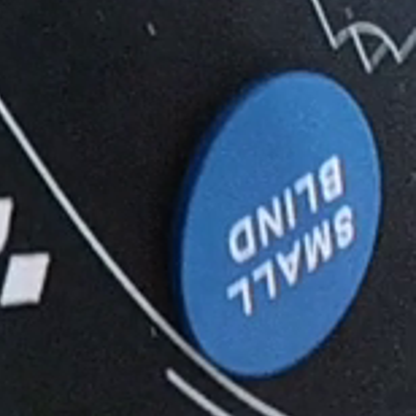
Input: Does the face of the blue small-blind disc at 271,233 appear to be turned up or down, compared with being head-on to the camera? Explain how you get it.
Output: Normal (right, down, forward): x=0.65, y=0.23, z=-0.72
Result: Down.
